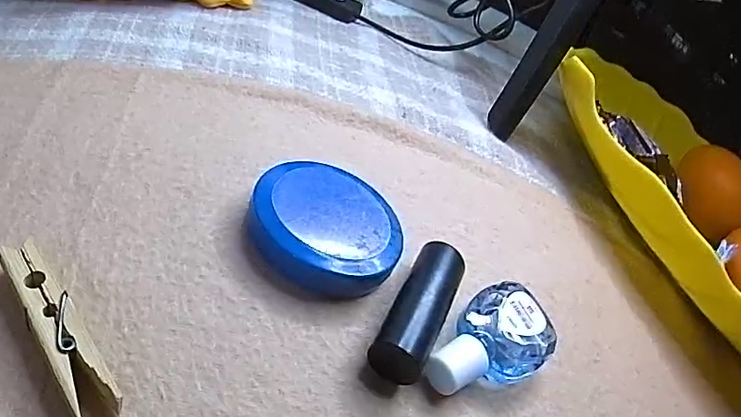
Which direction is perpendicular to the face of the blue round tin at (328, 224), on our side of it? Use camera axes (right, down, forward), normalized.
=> [0.39, -0.65, -0.65]
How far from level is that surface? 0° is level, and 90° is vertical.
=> 1°
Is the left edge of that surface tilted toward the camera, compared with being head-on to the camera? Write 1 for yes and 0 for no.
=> 1
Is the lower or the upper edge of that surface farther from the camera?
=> upper
